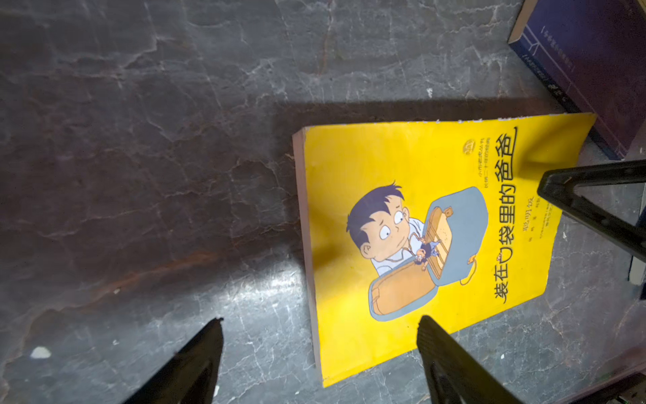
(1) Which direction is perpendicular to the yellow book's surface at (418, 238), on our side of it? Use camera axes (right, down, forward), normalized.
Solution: [0.33, 0.21, -0.92]
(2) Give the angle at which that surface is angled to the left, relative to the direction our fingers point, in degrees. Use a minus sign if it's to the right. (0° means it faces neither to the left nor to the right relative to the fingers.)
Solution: -19
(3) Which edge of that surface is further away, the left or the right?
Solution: Right
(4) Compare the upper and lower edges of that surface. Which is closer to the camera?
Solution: Upper
